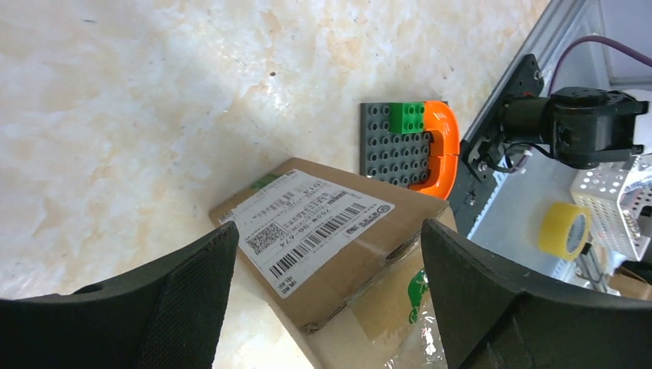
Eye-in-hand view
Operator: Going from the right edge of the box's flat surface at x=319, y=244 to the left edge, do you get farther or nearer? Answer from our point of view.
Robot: Farther.
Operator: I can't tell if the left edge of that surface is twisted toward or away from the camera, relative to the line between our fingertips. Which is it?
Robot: Away.
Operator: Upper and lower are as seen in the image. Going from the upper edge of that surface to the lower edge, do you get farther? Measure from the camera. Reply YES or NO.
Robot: NO
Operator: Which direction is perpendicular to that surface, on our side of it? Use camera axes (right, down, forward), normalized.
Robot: x=-0.38, y=-0.80, z=-0.46
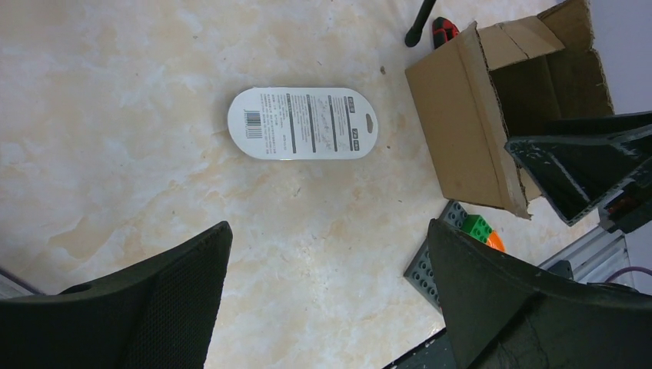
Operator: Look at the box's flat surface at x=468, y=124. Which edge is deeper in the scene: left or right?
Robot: Left.
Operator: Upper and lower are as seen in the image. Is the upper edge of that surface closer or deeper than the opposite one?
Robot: Closer.
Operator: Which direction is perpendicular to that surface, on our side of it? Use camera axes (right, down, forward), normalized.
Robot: x=-0.93, y=0.33, z=-0.17
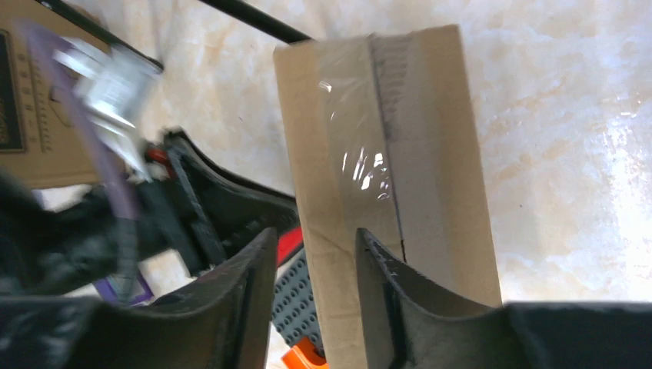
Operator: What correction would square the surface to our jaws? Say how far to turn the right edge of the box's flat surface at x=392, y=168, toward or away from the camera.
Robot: Turn it 1 deg toward the camera.
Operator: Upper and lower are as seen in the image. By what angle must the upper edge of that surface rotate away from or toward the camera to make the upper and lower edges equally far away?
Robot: Turn it 3 deg toward the camera.
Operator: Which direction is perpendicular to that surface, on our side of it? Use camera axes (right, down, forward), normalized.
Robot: x=0.02, y=-0.01, z=-1.00
